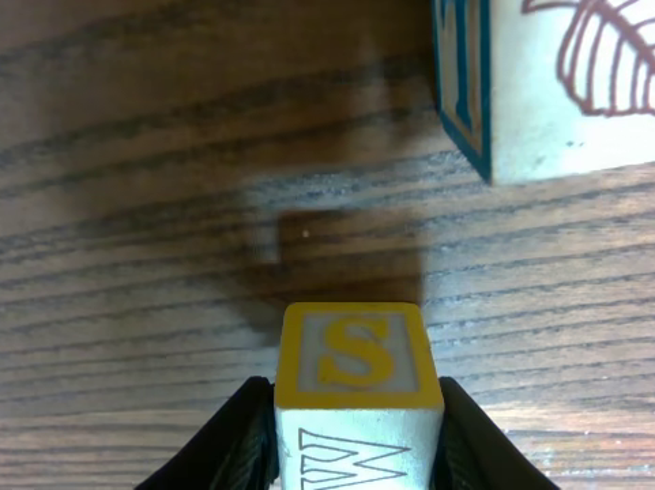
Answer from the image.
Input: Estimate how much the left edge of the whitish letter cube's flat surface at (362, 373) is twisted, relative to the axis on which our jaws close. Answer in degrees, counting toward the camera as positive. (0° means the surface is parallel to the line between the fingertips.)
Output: 1
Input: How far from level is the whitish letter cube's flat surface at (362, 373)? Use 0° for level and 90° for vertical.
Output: 87 degrees
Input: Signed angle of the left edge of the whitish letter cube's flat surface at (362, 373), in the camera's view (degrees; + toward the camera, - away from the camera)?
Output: 5
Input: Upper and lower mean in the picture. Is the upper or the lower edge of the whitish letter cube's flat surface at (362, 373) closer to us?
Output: lower
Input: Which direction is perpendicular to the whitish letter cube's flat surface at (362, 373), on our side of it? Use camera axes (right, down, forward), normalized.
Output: (0.01, -0.83, -0.56)
